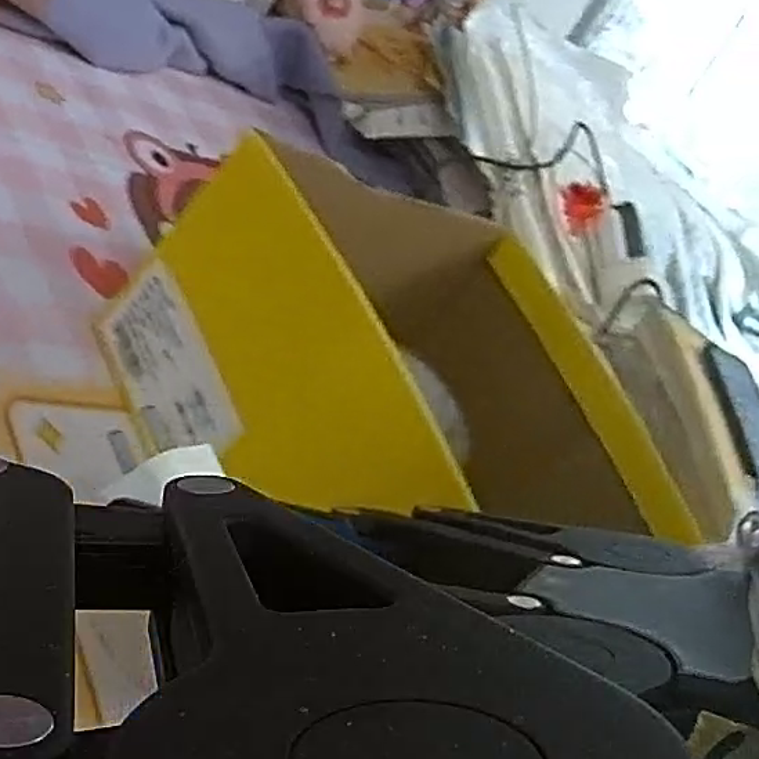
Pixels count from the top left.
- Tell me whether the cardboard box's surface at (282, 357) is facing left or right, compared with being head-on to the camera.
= left
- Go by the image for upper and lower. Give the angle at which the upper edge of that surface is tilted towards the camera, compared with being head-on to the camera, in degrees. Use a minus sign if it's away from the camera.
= -9
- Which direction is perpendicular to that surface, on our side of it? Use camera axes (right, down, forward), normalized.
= x=-0.56, y=-0.10, z=-0.82
